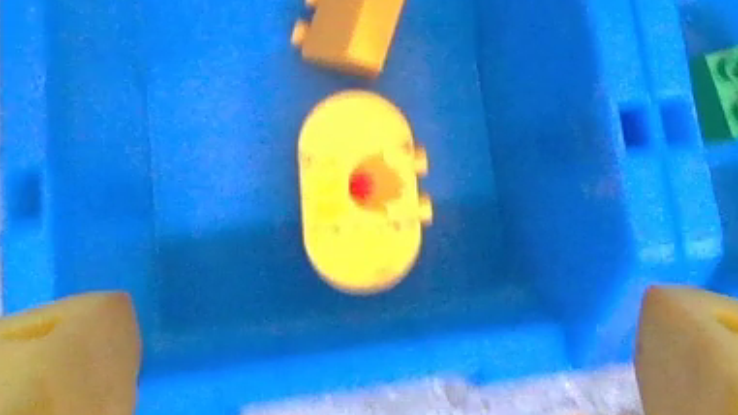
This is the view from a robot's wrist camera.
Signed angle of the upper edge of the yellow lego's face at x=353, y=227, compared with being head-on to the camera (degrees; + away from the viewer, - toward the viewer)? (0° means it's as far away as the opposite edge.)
-2
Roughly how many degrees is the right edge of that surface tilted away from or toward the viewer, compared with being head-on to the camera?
4° away
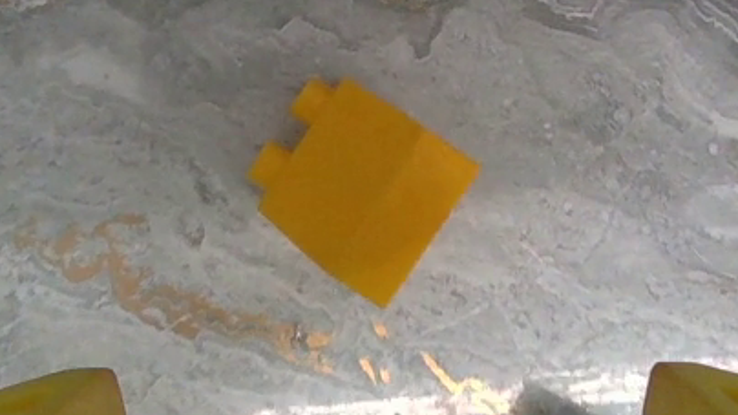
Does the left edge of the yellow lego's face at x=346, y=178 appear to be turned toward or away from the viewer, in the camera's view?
away
